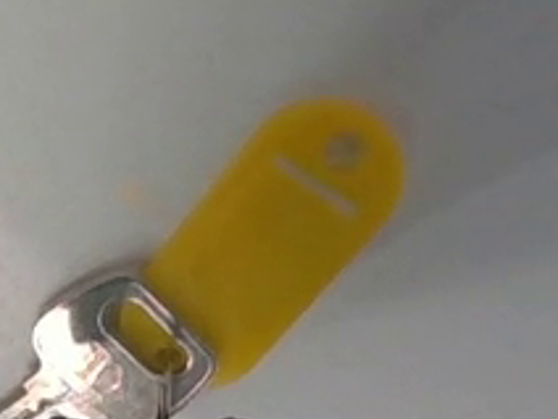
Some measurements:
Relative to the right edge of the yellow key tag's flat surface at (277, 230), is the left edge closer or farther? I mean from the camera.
closer
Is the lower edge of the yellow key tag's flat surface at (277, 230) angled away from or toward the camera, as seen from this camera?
away
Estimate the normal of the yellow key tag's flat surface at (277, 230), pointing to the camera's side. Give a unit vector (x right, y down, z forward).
[0.17, 0.46, -0.87]
